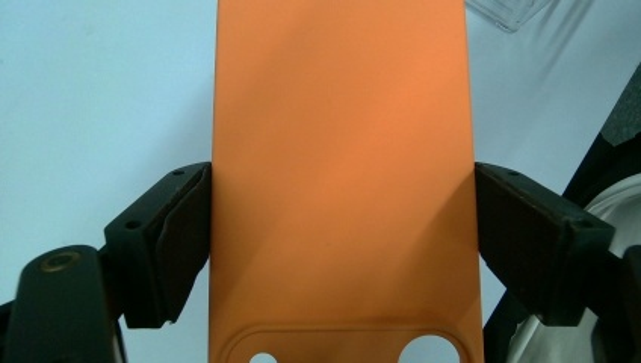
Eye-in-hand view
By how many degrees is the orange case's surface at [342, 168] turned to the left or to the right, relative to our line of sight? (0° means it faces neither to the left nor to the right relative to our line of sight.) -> Right by 5°
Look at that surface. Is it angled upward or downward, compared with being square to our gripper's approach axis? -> Up
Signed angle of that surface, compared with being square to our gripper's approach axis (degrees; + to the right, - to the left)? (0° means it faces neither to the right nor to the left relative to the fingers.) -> 2
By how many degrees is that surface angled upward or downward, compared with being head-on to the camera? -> Up by 7°
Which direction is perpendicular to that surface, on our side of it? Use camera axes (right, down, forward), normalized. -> (0.03, -0.08, -1.00)
